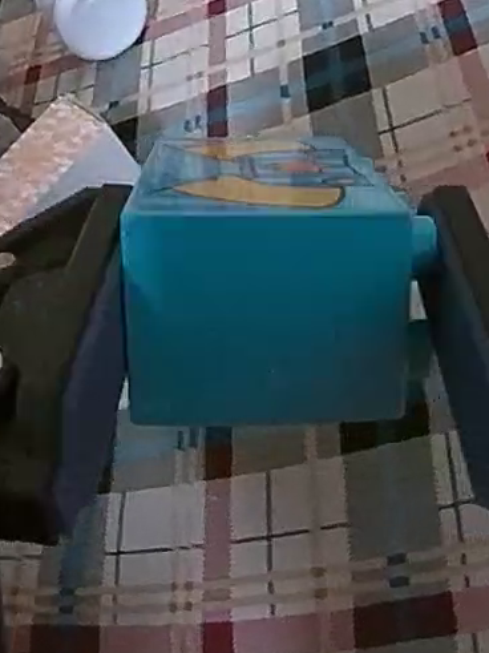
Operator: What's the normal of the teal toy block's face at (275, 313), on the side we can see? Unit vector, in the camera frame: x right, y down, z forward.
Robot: (-0.02, 0.39, -0.92)
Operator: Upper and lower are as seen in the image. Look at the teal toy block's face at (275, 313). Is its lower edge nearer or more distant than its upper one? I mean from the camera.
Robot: more distant
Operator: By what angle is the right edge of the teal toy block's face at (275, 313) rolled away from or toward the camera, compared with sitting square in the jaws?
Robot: 1° away from the camera
